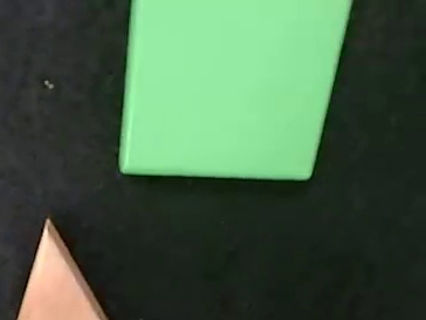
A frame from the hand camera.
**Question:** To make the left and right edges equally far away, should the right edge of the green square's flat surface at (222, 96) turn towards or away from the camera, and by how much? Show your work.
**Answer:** Normal (right, down, forward): [0.20, 0.21, -0.96]
Result: Turn it 13° towards the camera.

